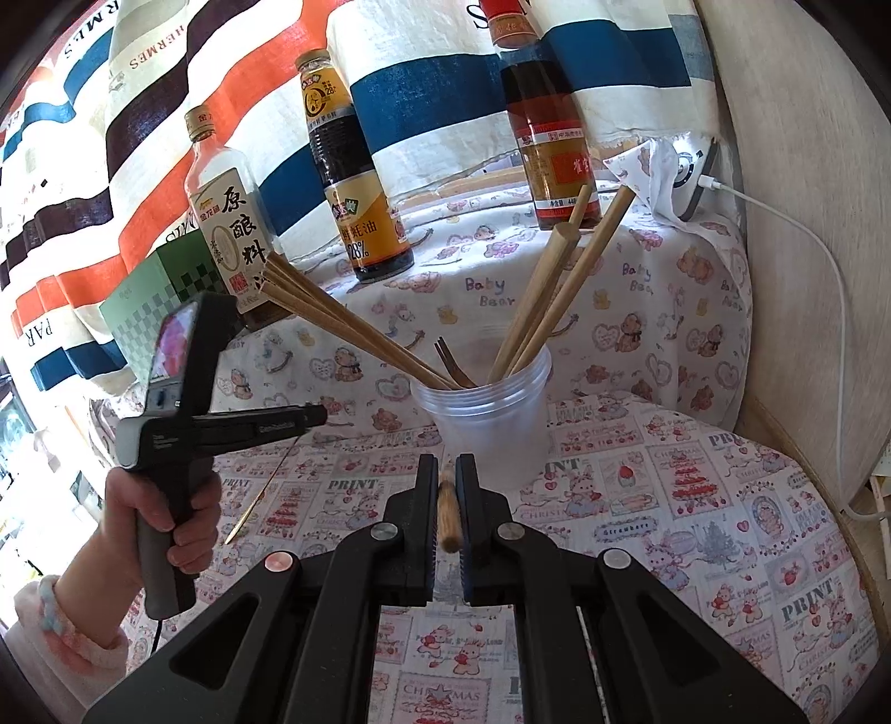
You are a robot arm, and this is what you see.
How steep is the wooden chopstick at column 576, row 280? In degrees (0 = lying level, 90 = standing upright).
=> 53 degrees.
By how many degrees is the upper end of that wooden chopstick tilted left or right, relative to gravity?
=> 36 degrees right.
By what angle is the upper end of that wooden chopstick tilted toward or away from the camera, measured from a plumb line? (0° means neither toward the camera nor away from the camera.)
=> 10 degrees toward the camera.
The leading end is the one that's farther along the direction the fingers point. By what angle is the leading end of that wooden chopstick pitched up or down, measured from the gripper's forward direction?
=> 56 degrees down.
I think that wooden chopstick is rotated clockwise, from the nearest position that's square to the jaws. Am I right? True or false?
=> True.
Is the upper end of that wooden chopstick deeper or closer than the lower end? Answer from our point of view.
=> Closer.
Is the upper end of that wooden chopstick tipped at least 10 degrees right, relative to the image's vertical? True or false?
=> True.
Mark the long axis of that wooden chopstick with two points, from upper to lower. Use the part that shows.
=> column 629, row 188 and column 517, row 371
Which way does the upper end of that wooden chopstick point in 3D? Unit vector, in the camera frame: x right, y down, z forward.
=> (0.28, -0.66, -0.70)
